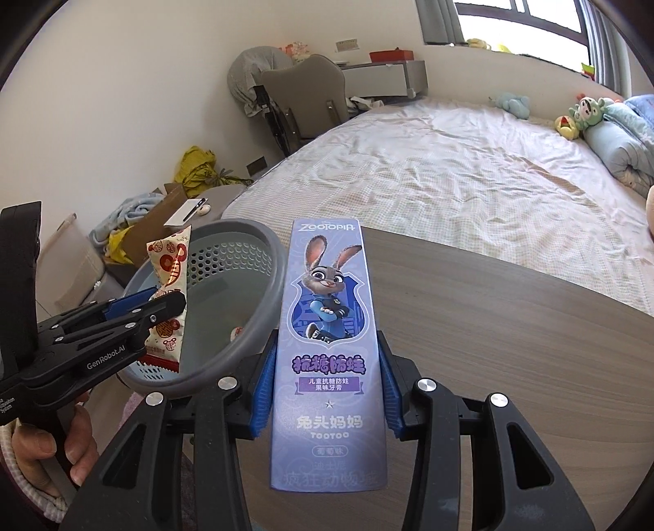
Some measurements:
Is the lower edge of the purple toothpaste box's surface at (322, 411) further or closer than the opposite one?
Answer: closer
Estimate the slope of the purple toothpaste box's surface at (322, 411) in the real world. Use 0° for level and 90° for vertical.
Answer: 14°
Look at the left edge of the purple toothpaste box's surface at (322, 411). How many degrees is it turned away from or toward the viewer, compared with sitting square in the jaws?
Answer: toward by 1°
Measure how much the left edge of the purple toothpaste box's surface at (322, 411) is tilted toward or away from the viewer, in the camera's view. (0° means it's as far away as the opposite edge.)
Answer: 0°
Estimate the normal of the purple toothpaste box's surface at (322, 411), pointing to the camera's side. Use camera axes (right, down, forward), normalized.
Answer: [0.02, -0.71, -0.71]
